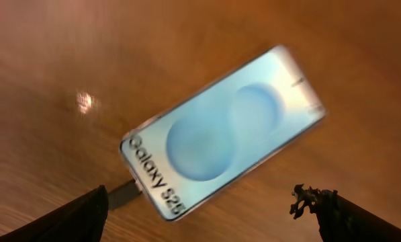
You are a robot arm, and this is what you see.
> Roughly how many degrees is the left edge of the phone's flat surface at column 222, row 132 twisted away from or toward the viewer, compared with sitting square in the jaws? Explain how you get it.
Normal (right, down, forward): [0.05, -0.07, -1.00]
Line between the fingertips: [1.00, 0.01, -0.06]
Result: 7° toward
